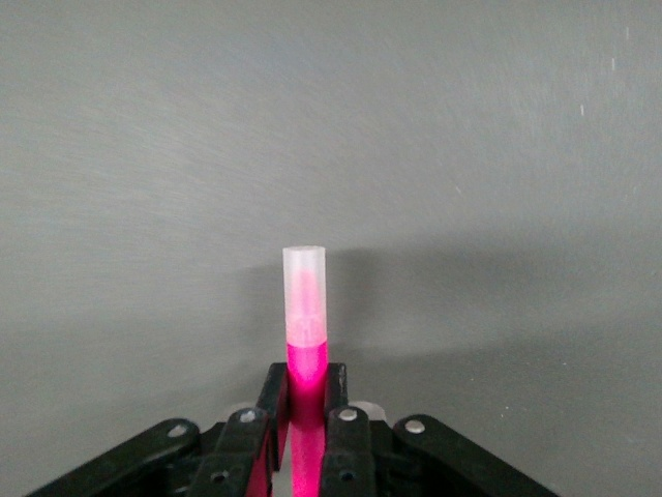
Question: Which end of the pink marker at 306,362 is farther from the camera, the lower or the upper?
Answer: Lower

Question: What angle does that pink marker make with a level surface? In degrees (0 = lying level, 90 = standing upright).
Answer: 1°

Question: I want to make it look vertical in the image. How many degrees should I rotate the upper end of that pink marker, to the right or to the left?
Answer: Turn it right by 1°

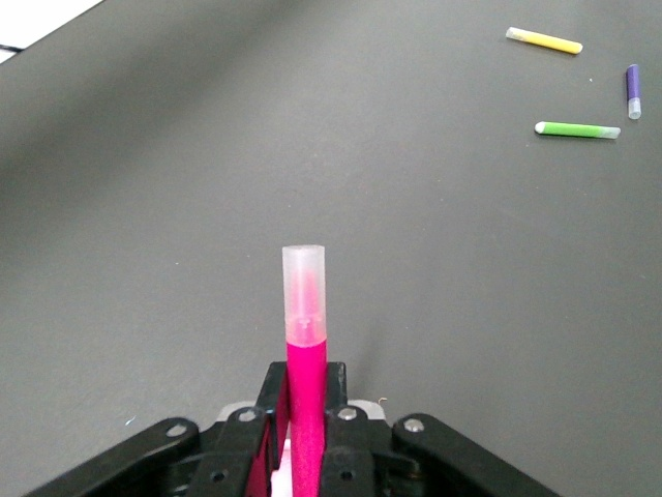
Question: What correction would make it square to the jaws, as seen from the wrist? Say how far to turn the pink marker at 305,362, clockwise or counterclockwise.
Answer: Turn it CW by 1°

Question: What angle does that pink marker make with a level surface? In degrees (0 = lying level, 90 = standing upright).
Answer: 21°

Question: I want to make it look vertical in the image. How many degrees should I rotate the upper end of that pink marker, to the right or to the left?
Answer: Turn it right by 2°

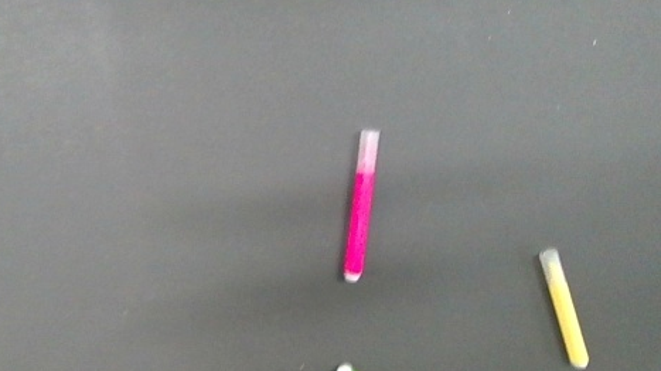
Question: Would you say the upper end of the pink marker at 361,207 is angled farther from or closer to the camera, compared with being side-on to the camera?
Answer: Closer

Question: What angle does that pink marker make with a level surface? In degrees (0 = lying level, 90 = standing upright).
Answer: 2°

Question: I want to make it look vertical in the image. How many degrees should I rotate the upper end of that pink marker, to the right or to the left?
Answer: Turn it left by 7°

